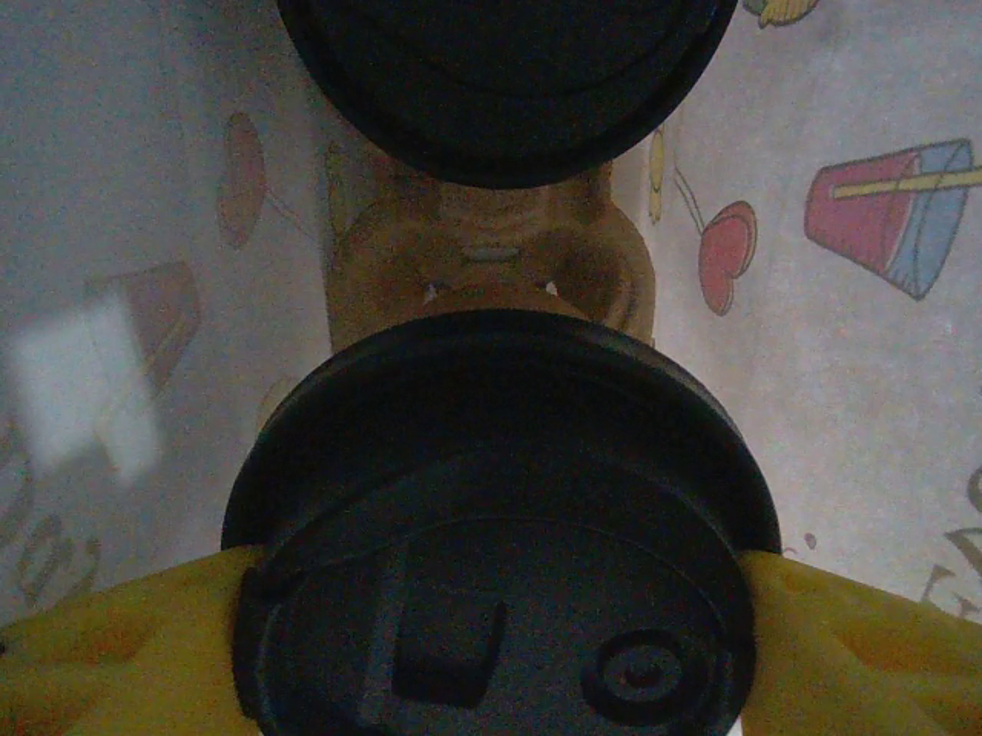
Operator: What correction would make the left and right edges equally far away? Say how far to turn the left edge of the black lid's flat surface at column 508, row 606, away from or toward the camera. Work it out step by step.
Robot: Normal (right, down, forward): x=0.01, y=0.33, z=-0.95
Result: turn it 3° away from the camera
